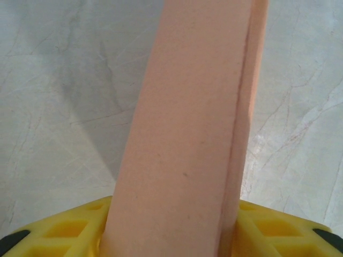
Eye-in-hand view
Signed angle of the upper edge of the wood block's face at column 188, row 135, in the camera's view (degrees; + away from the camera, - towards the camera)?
6

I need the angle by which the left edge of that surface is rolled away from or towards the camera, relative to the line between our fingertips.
6° away

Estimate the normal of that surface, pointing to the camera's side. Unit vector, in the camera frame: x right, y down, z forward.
x=-0.09, y=-0.14, z=-0.99

